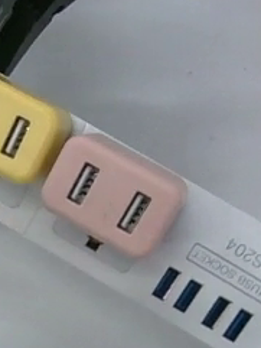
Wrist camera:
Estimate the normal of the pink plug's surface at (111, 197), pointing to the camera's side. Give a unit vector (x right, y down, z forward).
(-0.08, 0.01, -1.00)
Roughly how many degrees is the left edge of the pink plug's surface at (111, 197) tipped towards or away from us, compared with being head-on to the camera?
6° away from us.
